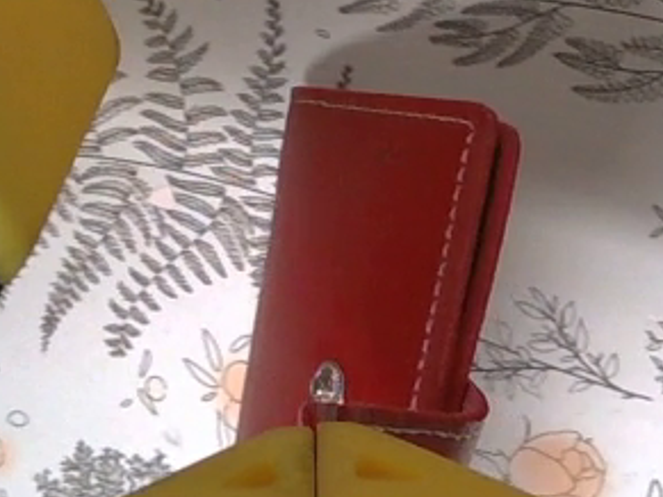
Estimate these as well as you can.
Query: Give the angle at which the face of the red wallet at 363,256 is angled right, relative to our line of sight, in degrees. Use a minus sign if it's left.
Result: -49
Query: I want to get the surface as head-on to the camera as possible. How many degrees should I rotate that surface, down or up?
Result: turn it down by 4 degrees
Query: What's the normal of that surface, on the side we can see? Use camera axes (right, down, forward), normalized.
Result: [-0.78, -0.05, -0.63]
